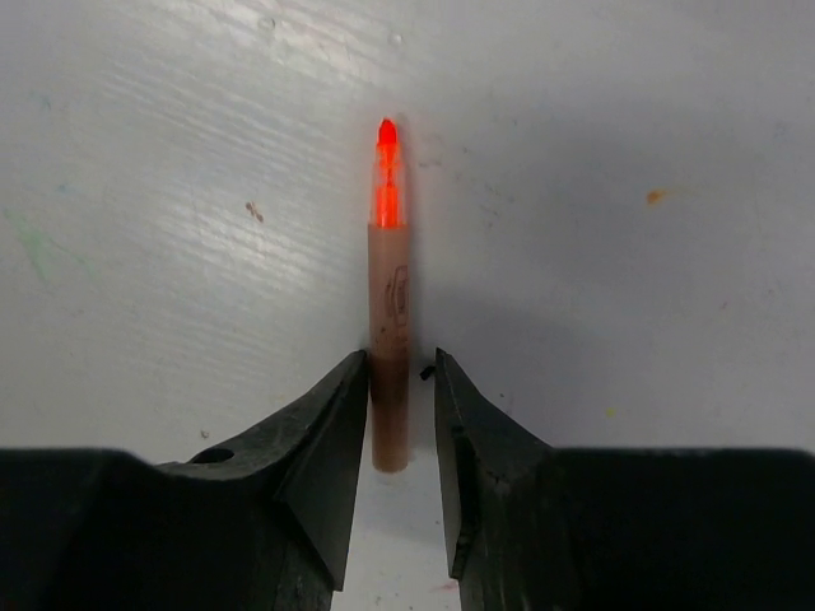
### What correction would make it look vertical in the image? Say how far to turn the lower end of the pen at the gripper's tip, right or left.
0°

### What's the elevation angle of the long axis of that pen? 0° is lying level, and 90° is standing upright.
2°

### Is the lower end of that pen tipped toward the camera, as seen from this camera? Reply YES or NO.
NO

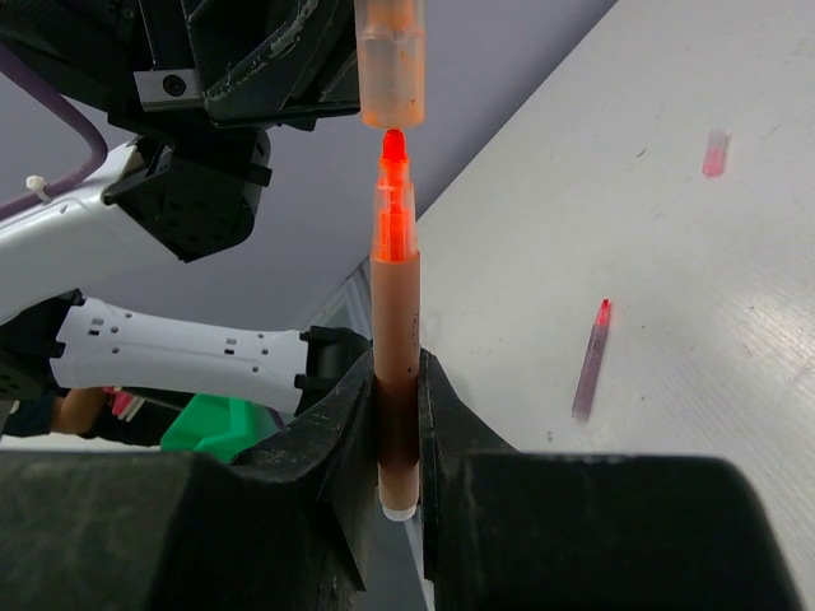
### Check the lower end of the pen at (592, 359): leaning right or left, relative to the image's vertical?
left

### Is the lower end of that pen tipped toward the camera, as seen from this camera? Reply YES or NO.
YES

